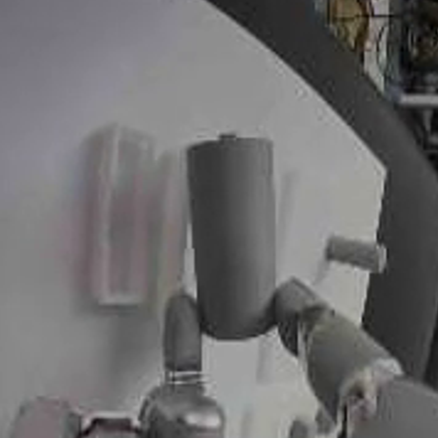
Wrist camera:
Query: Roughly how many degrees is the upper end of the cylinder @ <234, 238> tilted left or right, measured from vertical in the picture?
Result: 2 degrees left
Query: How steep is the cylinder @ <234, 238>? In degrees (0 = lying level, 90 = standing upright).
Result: 1 degree
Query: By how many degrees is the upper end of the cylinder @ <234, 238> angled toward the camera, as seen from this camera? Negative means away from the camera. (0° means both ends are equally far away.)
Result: 8
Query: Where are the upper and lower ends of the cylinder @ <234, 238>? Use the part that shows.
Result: <231, 136> and <238, 338>
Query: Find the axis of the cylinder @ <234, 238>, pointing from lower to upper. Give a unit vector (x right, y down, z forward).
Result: (-0.06, -1.00, -0.08)
